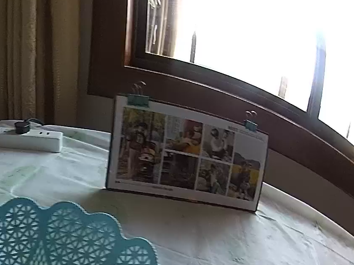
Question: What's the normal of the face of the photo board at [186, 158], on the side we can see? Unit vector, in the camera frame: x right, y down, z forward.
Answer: (0.38, -0.01, -0.93)

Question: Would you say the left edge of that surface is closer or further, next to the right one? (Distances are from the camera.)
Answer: Closer

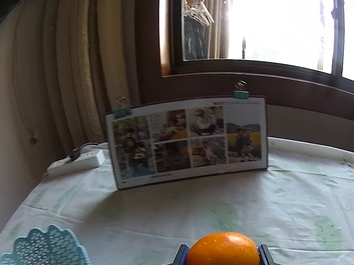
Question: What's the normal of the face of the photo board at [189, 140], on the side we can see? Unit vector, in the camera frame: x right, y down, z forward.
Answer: (-0.01, 0.02, -1.00)

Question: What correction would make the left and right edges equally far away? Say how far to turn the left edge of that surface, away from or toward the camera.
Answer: Turn it away from the camera by 3°

